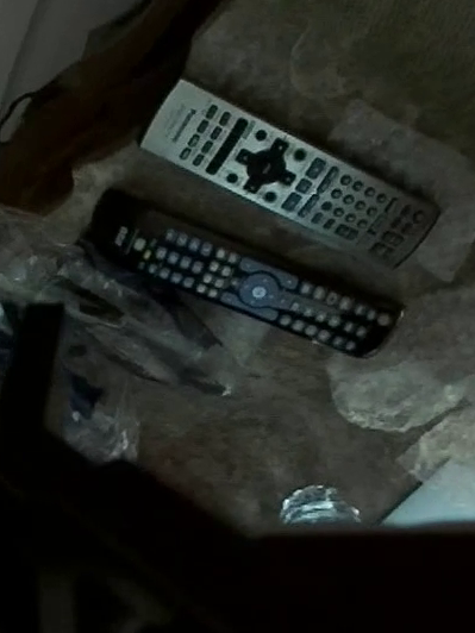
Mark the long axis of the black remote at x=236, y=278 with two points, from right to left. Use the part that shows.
x=388, y=341 and x=92, y=217
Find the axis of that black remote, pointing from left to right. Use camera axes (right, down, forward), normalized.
[0.88, 0.35, 0.32]
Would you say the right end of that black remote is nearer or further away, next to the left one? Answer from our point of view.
Further away.
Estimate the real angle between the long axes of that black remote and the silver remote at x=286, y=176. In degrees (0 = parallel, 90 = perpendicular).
6 degrees.
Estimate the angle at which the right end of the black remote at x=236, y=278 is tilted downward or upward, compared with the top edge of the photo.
Downward by 23 degrees.
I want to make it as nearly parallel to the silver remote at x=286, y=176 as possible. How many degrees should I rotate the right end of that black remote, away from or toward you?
Turn it away from me by 6 degrees.
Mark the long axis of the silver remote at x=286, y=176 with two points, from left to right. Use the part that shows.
x=157, y=109 and x=421, y=246
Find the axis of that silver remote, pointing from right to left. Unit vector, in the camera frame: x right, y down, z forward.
[-0.83, -0.37, -0.42]
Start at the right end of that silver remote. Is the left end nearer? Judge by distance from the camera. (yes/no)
Yes.
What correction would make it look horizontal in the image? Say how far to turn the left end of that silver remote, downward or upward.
Turn it downward by 28 degrees.
